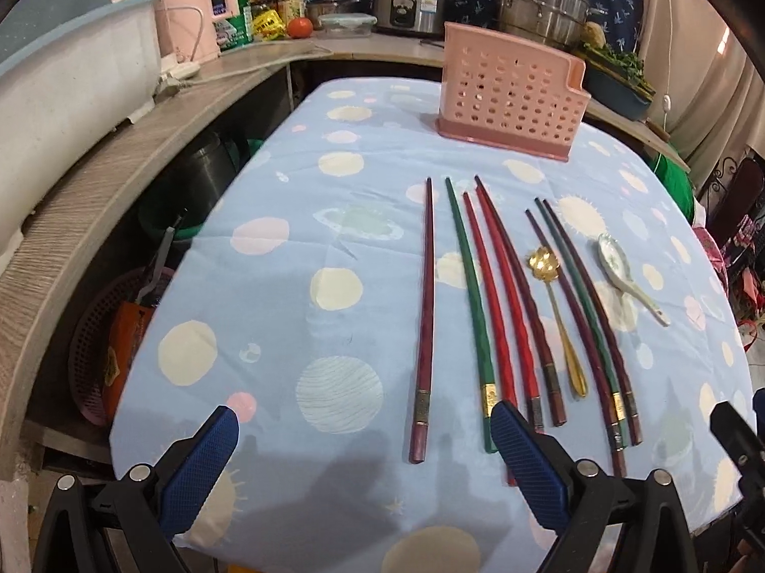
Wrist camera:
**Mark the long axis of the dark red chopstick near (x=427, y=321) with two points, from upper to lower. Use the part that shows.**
(x=428, y=177) and (x=416, y=463)

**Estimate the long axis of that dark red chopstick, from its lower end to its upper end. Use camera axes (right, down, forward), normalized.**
(0.11, -0.80, 0.59)

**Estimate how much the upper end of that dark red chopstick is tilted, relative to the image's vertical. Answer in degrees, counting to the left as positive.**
-2

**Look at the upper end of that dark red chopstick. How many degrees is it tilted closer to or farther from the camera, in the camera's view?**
farther by 39 deg

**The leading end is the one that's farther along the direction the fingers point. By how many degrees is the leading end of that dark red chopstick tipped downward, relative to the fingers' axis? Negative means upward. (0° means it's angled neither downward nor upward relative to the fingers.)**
-44

